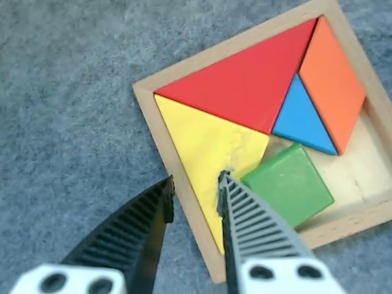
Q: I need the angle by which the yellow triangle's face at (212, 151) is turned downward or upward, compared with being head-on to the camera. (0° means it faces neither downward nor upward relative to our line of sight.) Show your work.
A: Normal (right, down, forward): x=-0.14, y=-0.06, z=-0.99
Result: 3° upward
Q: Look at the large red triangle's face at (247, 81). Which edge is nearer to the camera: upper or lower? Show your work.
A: Normal (right, down, forward): x=-0.14, y=-0.08, z=-0.99
Result: the lower edge
